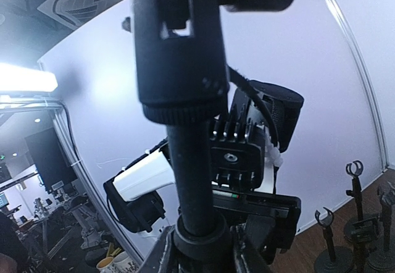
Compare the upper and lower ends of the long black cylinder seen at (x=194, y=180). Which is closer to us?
upper
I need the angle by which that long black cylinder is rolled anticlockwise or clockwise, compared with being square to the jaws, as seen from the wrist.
anticlockwise by 3°
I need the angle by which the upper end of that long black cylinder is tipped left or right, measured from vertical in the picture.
left by 7°
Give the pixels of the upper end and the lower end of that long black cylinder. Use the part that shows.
(x=187, y=123) and (x=201, y=236)
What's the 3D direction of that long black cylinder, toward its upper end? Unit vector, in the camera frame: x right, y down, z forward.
(-0.09, -0.91, -0.40)
